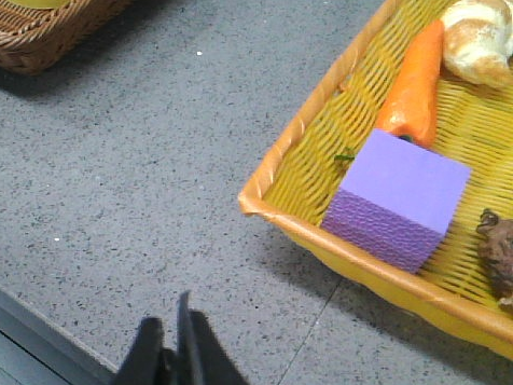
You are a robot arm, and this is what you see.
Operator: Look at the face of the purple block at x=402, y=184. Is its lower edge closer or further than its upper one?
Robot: closer
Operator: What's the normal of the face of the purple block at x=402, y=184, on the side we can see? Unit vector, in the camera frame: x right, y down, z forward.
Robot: [0.17, -0.64, -0.75]
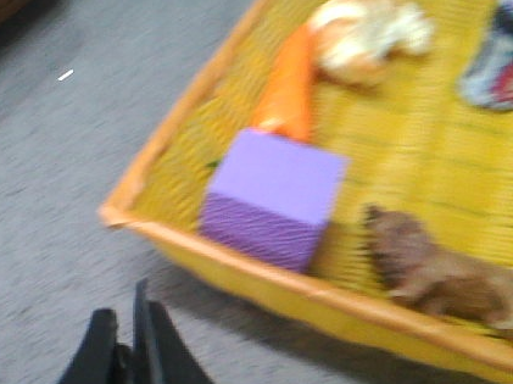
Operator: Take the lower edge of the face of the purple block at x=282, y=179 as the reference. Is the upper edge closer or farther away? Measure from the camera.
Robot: farther away
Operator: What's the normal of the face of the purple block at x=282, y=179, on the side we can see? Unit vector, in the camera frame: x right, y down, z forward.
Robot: [0.19, -0.71, -0.67]
